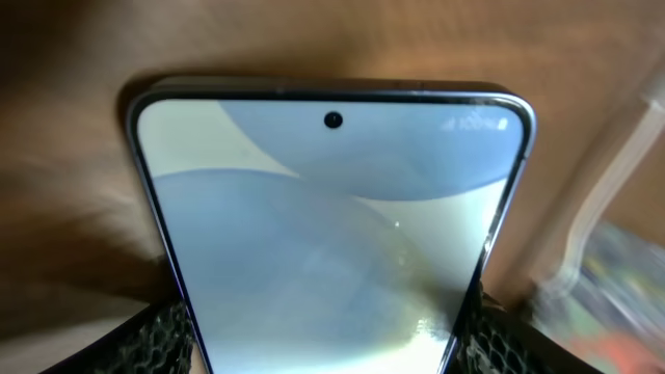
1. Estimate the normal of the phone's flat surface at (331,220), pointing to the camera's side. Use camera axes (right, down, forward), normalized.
(0.03, 0.51, -0.86)
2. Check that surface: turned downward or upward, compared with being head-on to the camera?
down
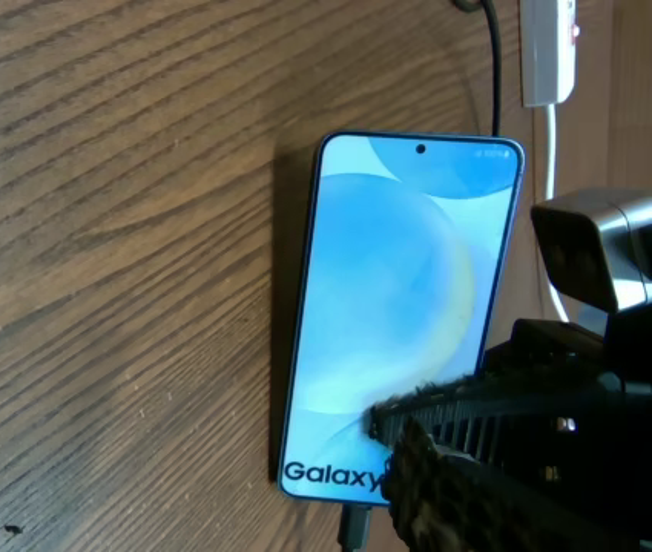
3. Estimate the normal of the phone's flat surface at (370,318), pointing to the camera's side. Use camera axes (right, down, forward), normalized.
(0.26, 0.24, -0.93)
